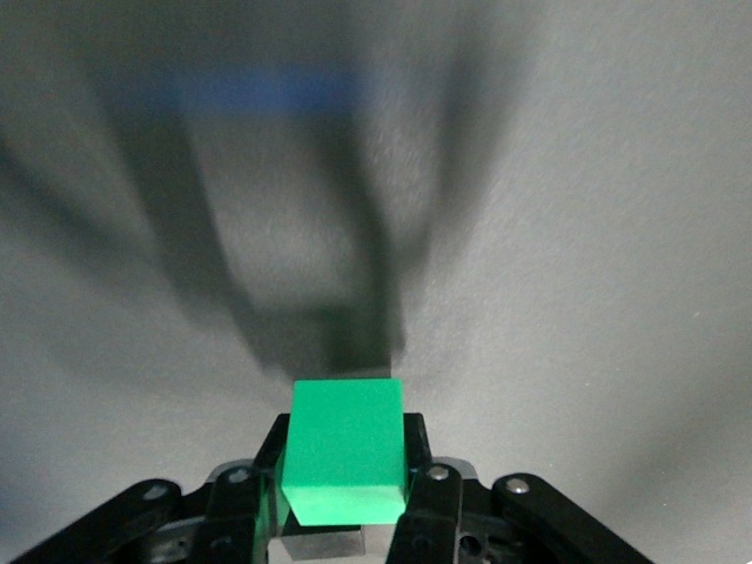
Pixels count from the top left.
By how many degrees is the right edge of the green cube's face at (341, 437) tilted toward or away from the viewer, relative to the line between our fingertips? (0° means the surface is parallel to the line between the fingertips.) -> 0 deg.
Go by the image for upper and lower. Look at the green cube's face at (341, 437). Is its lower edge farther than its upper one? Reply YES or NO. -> NO
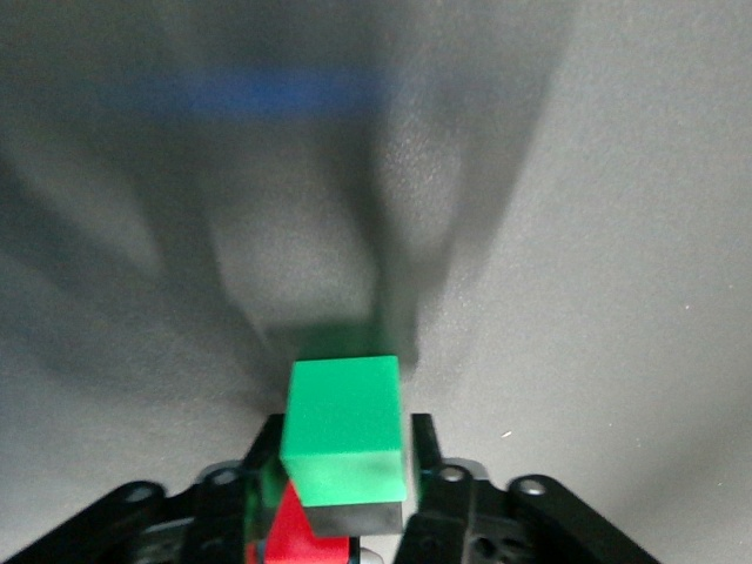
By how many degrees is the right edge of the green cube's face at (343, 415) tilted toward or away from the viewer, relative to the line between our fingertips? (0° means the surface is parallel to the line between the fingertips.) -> 2 deg toward the viewer.
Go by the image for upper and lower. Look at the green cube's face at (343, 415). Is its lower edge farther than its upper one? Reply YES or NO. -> NO
